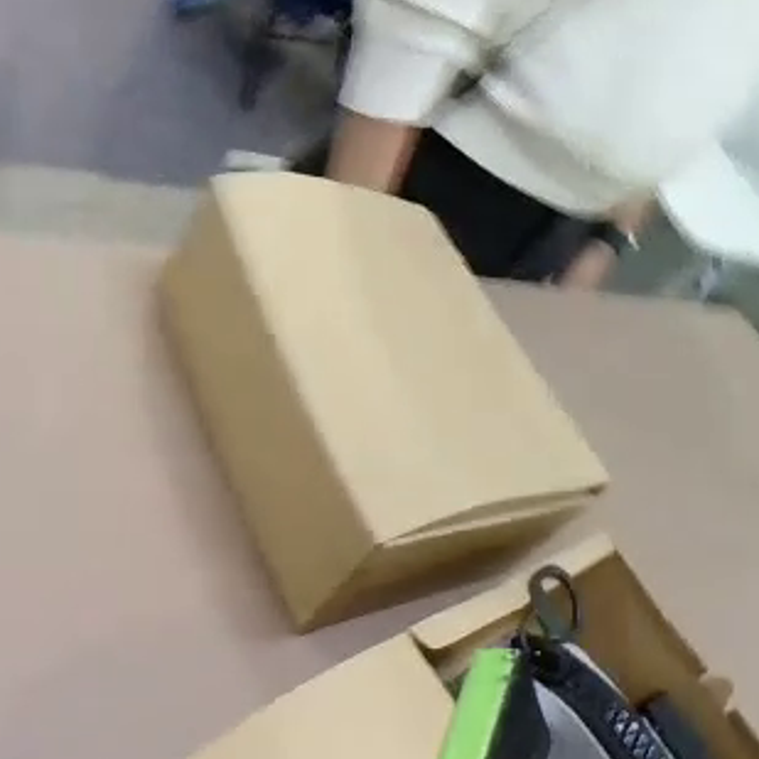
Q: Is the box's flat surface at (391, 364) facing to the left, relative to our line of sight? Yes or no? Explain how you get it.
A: Normal (right, down, forward): (0.47, -0.61, -0.63)
Result: no
